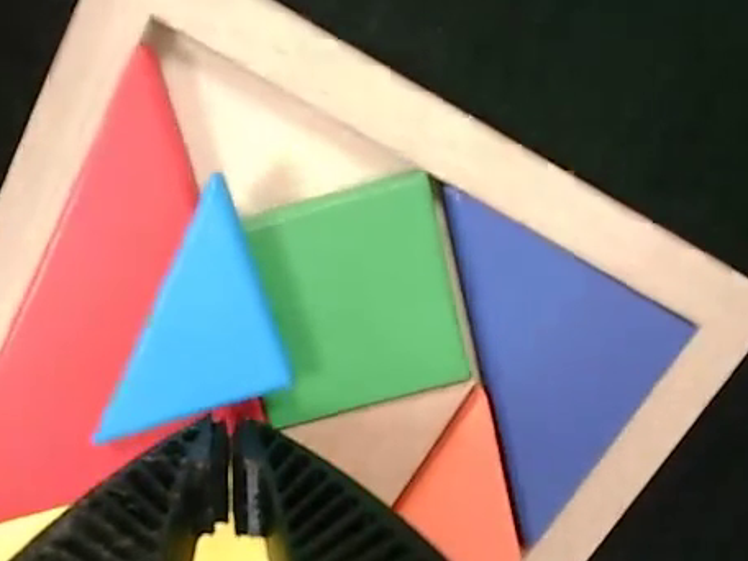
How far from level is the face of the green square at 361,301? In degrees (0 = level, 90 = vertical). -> 2°
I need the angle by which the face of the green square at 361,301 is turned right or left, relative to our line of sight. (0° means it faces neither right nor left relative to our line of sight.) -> 5° right
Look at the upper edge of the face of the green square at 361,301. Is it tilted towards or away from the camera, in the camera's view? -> towards
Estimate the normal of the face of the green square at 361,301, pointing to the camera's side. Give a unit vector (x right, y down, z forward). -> (0.10, 0.19, -0.98)
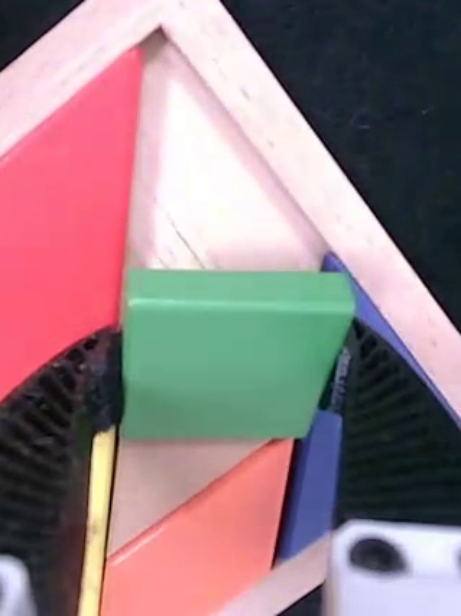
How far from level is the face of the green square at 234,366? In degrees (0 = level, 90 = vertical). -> 20°
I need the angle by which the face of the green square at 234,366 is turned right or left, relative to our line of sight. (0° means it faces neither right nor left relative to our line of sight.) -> 9° right
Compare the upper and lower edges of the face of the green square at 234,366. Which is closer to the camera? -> upper
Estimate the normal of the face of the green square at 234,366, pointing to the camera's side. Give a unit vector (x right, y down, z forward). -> (0.11, 0.62, -0.78)
